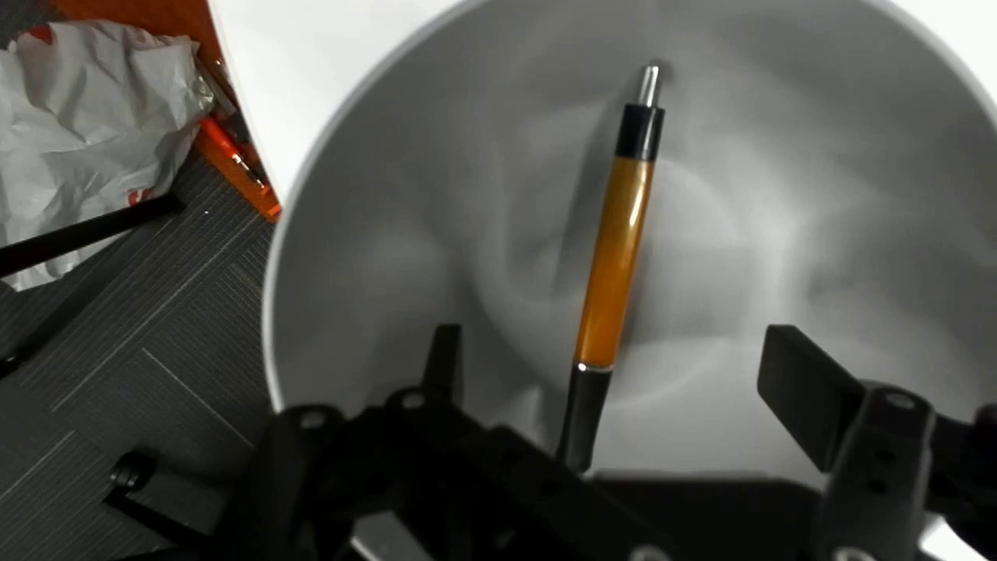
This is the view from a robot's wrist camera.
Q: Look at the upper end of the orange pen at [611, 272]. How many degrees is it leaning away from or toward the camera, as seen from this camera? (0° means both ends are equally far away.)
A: 14° toward
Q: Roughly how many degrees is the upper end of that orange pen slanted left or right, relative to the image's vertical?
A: 11° right
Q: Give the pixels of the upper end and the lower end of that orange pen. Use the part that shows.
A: [653, 65] and [571, 472]
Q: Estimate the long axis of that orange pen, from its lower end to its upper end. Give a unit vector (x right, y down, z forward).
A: [0.14, -0.95, -0.27]
